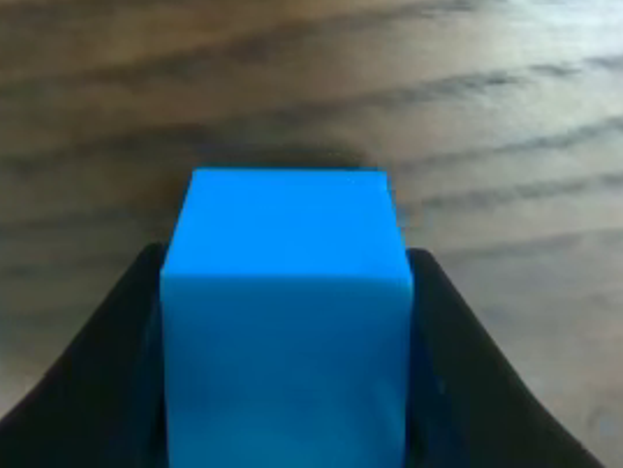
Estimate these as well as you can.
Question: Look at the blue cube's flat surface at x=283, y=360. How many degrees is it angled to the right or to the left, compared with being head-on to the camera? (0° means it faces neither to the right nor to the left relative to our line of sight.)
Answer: 2 degrees right

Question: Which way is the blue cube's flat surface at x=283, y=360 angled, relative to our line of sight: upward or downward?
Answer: Down

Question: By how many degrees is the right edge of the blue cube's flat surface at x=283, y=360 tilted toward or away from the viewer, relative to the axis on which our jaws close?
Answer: 2 degrees away

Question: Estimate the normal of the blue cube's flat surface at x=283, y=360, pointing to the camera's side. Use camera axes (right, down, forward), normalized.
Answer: [0.07, 0.37, -0.93]

